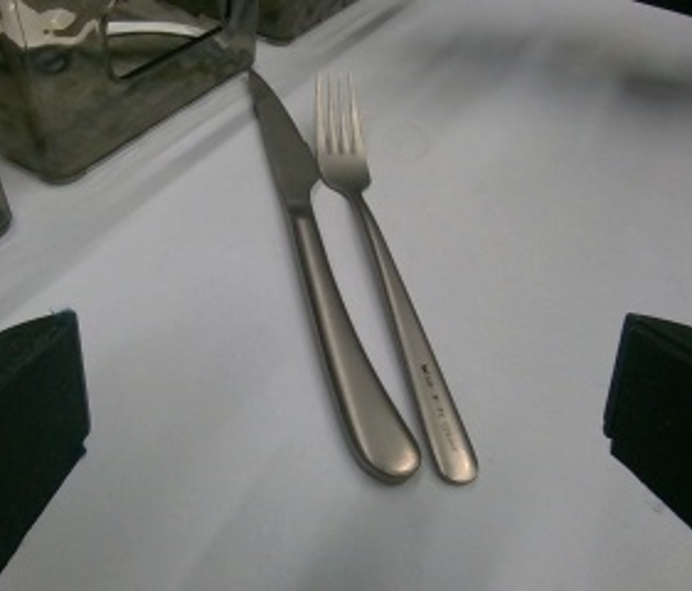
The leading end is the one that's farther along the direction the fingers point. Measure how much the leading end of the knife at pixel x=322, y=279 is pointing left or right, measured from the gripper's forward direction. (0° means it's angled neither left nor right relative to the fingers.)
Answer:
13° left
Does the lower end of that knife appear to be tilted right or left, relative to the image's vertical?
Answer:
right
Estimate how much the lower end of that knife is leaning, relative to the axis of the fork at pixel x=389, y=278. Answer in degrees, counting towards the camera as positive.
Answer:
1
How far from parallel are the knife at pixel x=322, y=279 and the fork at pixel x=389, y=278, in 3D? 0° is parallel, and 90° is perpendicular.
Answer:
2°
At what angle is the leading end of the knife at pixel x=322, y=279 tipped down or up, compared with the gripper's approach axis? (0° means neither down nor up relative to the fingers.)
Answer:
32° up
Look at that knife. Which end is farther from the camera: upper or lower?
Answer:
upper
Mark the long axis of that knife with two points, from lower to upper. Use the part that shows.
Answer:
x=385, y=486 and x=259, y=69
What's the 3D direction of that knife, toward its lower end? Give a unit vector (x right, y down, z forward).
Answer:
(0.25, 0.74, -0.62)
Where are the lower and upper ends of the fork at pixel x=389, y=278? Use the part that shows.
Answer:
x=464, y=482 and x=315, y=79
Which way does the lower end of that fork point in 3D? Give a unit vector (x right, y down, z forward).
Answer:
(0.22, 0.76, -0.61)
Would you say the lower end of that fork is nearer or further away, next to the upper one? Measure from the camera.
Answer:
nearer
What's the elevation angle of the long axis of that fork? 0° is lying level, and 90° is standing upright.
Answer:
1°
